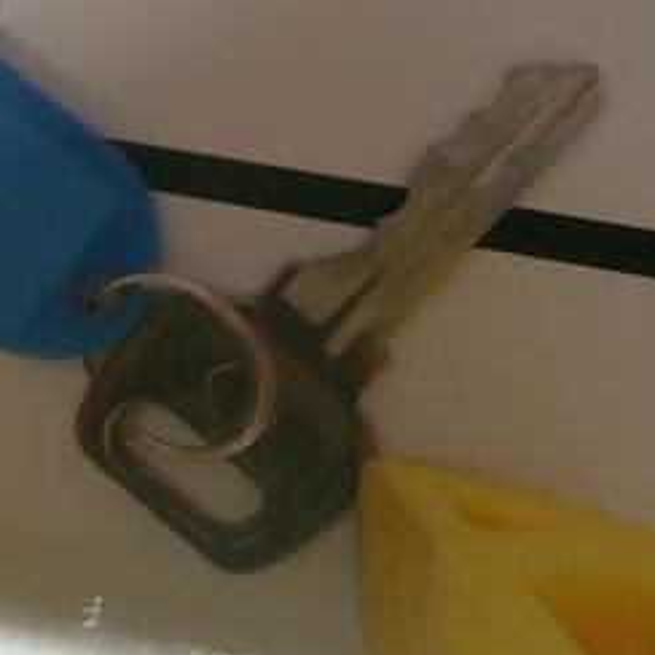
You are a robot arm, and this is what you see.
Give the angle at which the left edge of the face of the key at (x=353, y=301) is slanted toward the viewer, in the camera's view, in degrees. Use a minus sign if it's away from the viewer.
4
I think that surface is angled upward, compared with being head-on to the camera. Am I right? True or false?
false
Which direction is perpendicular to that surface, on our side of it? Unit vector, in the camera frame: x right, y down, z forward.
x=0.05, y=0.29, z=-0.96
